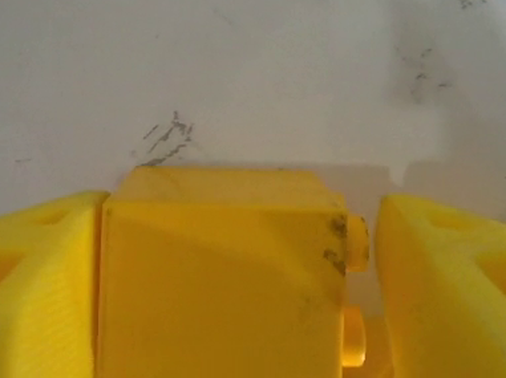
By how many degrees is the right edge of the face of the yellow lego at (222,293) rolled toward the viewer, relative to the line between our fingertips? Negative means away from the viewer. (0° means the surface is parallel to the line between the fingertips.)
-4
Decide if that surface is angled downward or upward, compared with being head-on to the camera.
downward
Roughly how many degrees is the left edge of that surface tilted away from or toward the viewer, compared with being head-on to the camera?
1 deg toward the viewer
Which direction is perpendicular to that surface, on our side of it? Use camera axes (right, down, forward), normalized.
[0.07, 0.17, -0.98]
